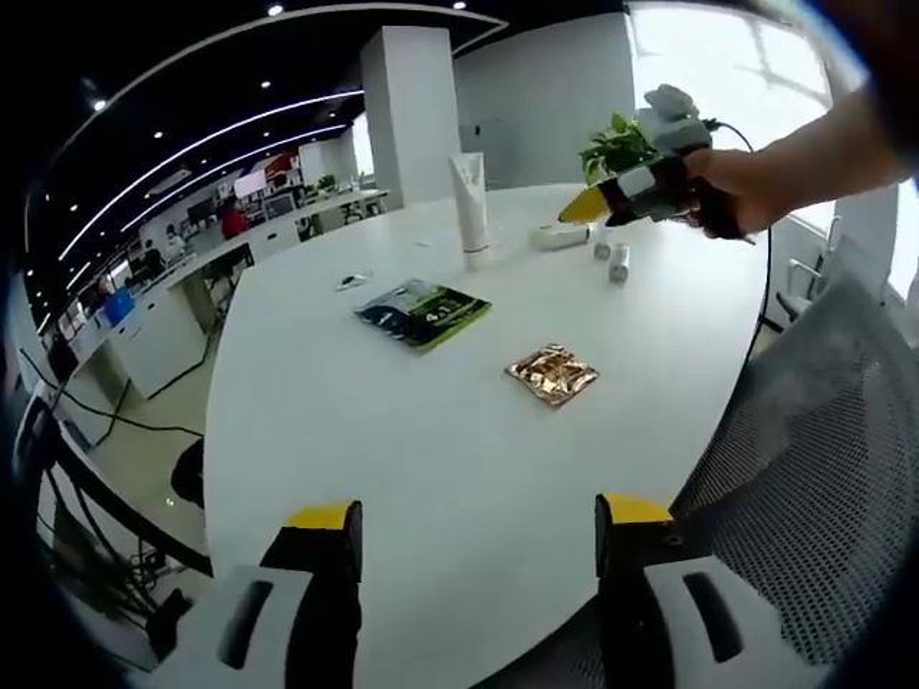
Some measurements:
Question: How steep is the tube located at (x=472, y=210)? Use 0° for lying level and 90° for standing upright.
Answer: 88°

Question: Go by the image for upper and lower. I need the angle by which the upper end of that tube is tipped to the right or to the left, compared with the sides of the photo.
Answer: to the left by 6°

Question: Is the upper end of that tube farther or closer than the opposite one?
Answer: closer

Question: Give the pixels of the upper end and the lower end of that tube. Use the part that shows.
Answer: (x=465, y=152) and (x=478, y=268)

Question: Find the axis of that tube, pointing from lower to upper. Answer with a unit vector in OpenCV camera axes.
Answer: [-0.13, -0.82, -0.56]

